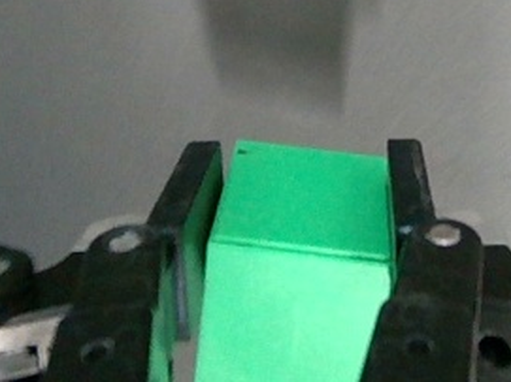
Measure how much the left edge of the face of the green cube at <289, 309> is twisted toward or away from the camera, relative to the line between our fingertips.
1° toward.
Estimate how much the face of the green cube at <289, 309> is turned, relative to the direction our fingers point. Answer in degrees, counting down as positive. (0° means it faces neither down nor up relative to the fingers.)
1
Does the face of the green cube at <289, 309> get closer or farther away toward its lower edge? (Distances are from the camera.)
Farther away.
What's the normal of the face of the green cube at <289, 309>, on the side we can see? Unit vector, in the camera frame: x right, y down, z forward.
(-0.10, 0.42, -0.90)
